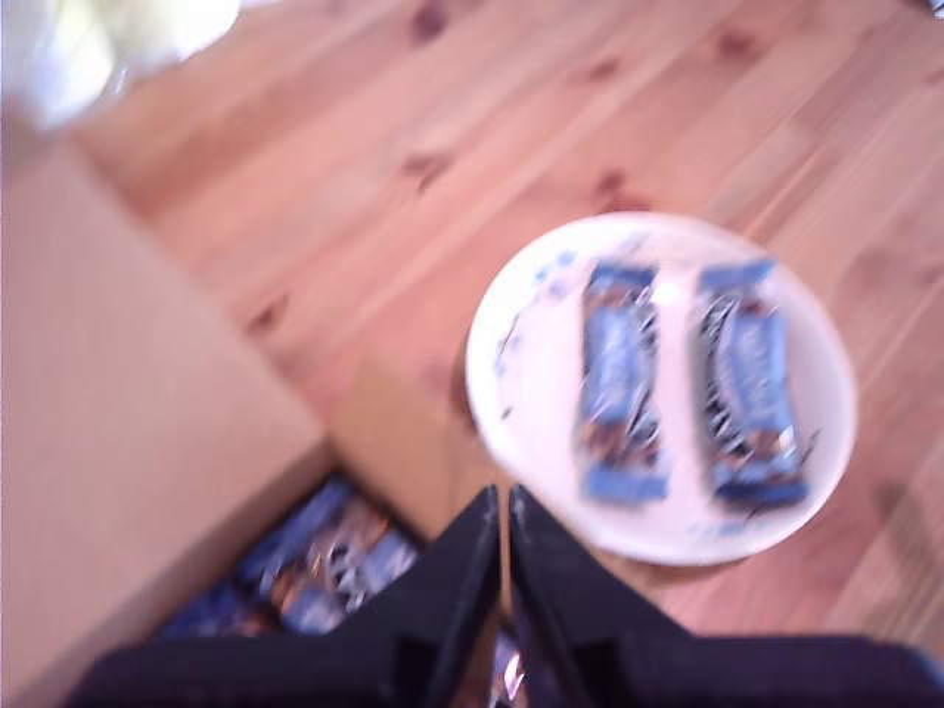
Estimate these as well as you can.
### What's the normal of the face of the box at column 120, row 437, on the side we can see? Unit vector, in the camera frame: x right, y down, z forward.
(0.40, -0.07, -0.91)

